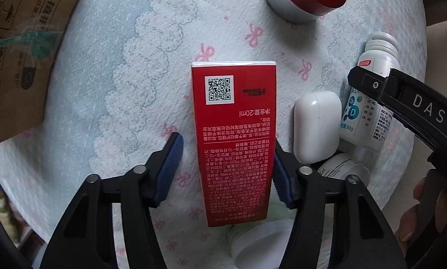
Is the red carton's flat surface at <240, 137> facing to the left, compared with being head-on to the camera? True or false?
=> false
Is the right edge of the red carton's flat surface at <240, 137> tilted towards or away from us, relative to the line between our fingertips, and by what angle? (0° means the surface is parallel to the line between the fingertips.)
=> away by 5 degrees
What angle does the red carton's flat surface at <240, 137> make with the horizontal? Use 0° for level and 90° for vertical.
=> 5 degrees
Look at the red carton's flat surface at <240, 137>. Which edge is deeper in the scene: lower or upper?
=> lower
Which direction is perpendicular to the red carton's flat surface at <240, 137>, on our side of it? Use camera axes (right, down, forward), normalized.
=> x=0.09, y=0.35, z=-0.93
